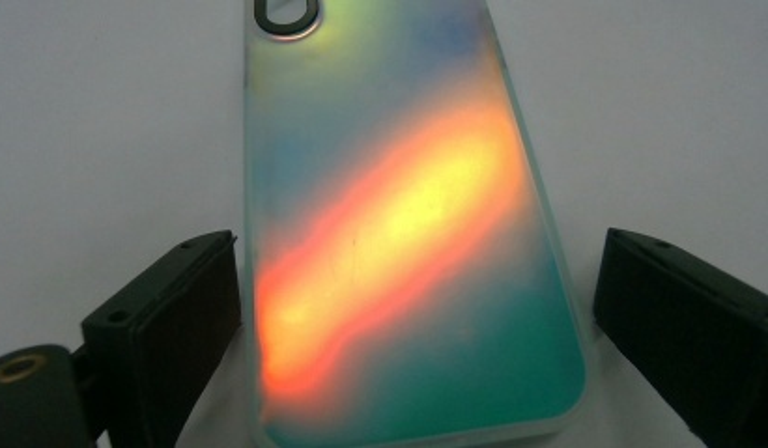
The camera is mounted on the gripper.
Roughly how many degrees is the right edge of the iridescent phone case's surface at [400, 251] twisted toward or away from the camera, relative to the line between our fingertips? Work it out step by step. Normal (right, down, forward): (0.01, -0.32, -0.95)
Line between the fingertips: (1.00, 0.00, 0.03)
Result: Toward the camera by 1°
